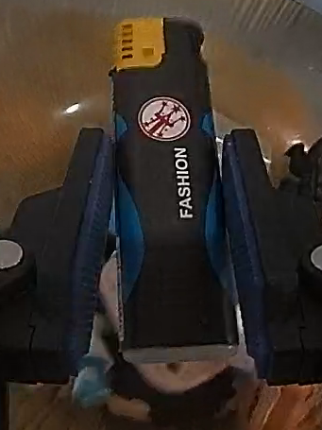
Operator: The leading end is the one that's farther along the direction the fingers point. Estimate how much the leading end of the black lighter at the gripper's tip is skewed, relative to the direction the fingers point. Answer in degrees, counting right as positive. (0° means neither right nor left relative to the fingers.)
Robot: -4
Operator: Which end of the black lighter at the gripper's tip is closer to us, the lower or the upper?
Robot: the lower end
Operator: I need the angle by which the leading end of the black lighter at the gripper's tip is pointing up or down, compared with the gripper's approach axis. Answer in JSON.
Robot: {"direction": "up", "degrees": 36}
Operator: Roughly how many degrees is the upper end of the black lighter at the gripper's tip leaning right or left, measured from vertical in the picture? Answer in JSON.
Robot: {"direction": "left", "degrees": 4}
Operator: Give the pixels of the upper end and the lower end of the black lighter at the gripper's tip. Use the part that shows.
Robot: column 155, row 17 and column 180, row 361
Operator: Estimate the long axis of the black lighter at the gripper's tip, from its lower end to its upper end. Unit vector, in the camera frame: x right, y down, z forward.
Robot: (-0.06, -0.95, 0.30)
